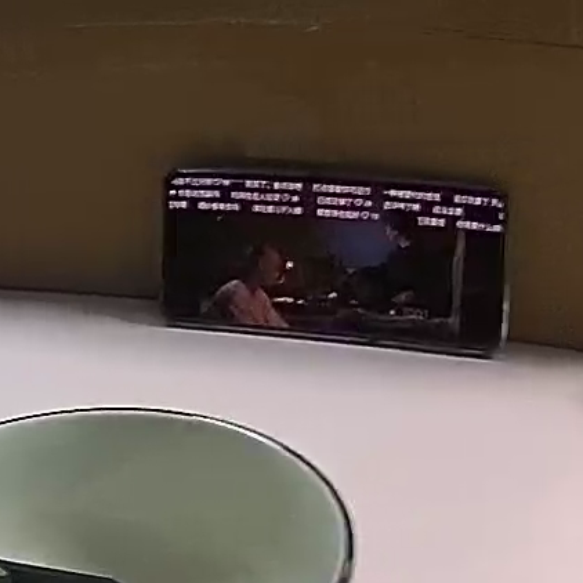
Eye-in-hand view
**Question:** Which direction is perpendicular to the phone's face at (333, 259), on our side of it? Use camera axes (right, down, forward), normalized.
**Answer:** x=-0.18, y=0.05, z=-0.98

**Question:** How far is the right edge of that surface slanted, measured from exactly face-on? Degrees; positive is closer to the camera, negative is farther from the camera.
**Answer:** 8

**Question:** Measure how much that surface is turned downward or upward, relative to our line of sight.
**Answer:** down by 1 degree

